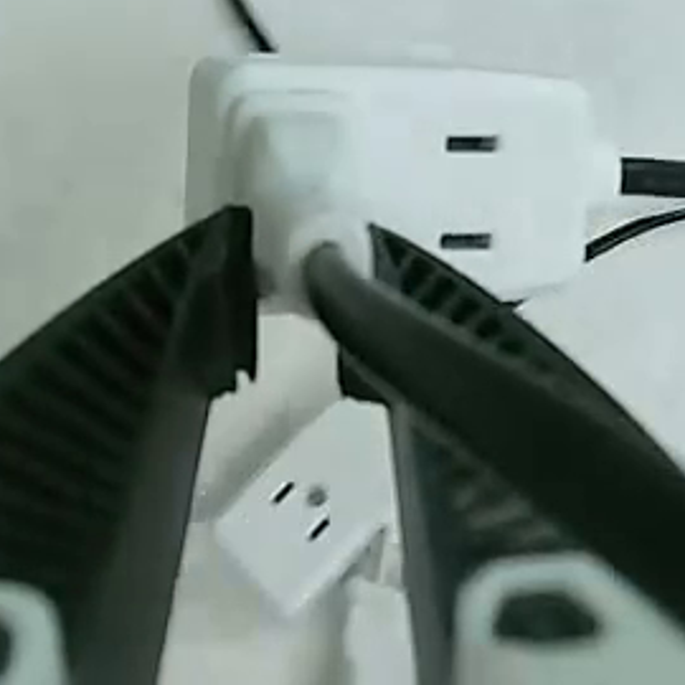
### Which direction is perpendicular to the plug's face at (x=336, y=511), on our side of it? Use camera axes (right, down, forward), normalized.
[-0.01, -0.28, -0.96]

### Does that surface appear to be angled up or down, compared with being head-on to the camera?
up

